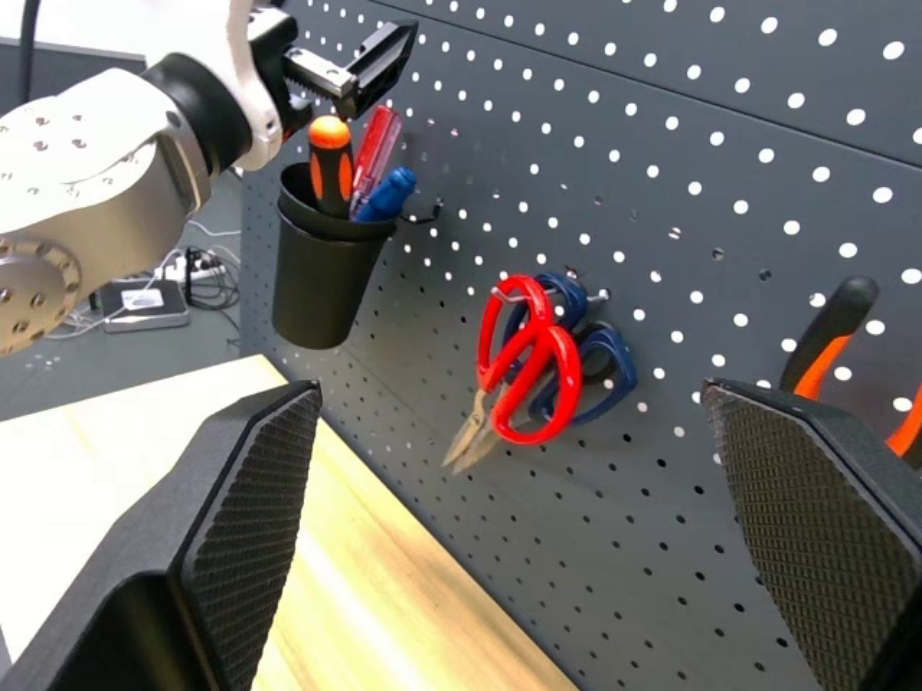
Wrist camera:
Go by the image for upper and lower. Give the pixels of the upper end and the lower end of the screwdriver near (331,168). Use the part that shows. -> (329,115) and (334,218)
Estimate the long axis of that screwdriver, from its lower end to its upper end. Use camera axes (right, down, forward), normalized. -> [0.13, -0.63, -0.77]
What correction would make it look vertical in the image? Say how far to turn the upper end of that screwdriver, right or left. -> Turn it 3° right
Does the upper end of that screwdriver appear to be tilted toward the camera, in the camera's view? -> Yes
